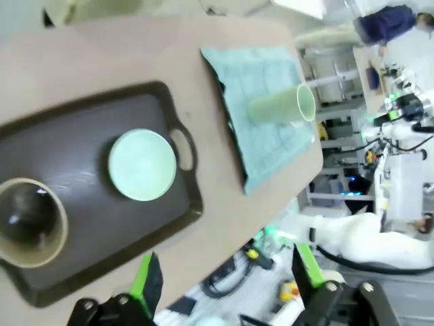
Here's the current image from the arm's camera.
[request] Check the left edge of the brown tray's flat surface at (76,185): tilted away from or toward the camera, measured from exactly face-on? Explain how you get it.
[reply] Normal (right, down, forward): [0.67, -0.03, -0.74]
Result: Toward the camera
